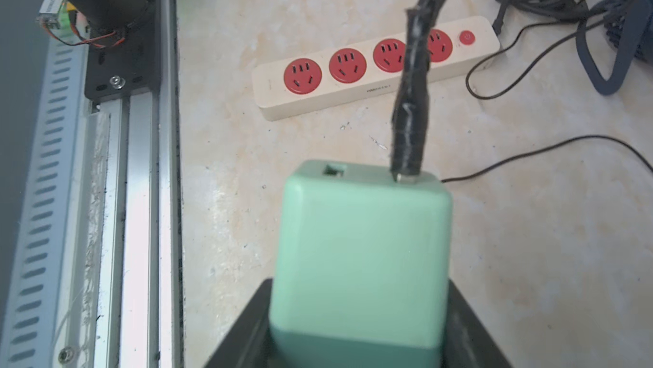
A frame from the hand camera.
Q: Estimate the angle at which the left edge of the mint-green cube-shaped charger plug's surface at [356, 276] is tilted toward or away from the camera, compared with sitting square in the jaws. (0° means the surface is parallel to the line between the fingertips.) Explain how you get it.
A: Normal (right, down, forward): (-0.11, 0.20, -0.97)
Line between the fingertips: (1.00, 0.02, -0.10)
Result: Away from the camera by 1 degree
